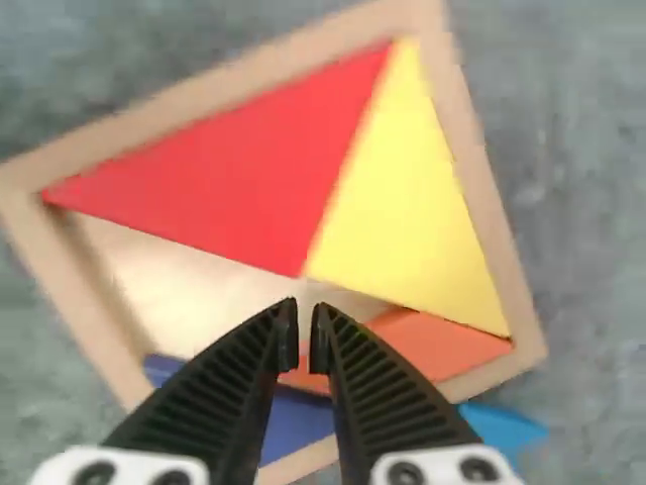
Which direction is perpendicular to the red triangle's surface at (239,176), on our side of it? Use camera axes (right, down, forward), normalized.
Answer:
(0.13, 0.26, -0.96)
